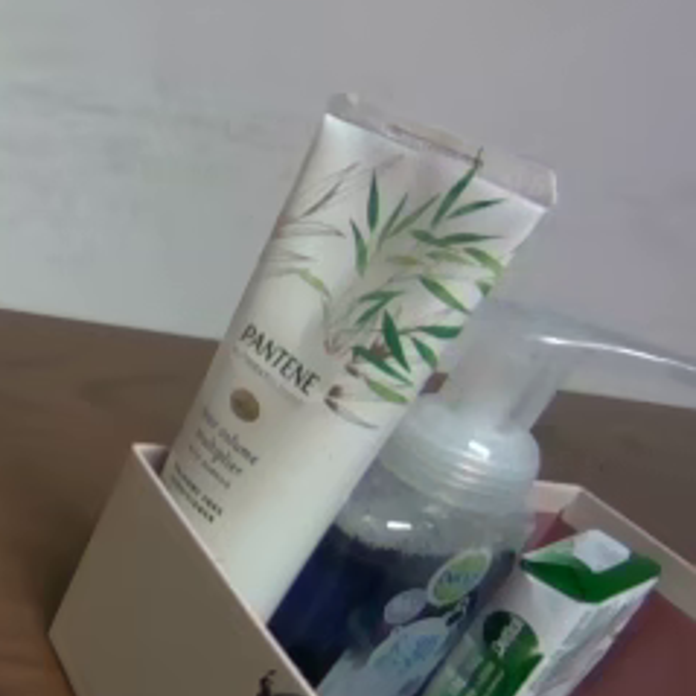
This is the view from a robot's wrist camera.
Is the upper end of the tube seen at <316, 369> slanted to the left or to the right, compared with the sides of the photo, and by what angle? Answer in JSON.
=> {"direction": "right", "degrees": 28}
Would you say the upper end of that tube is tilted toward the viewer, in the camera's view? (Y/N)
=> Y
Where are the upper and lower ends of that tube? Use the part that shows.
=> <447, 121> and <200, 589>
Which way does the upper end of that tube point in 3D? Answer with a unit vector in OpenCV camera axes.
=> (0.40, -0.89, -0.22)
